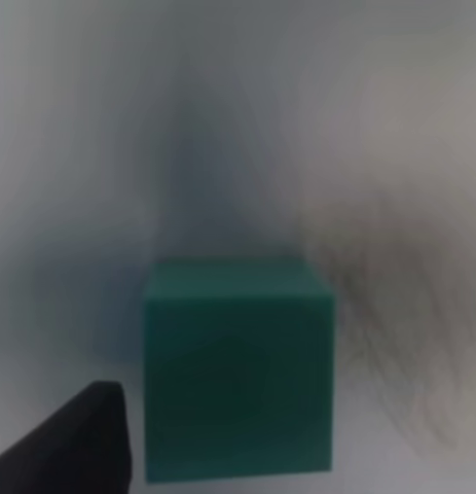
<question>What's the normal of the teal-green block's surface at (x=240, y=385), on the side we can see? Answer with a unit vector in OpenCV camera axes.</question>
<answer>[0.10, 0.08, -0.99]</answer>
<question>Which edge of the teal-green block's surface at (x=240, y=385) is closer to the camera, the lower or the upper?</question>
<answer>the upper edge</answer>
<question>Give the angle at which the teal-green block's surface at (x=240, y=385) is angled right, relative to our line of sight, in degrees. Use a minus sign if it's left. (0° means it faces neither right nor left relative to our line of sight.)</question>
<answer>6</answer>
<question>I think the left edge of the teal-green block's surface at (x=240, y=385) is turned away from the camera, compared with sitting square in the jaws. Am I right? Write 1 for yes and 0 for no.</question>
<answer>0</answer>
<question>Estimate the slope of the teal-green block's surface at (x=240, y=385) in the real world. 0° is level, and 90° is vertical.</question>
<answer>4 deg</answer>
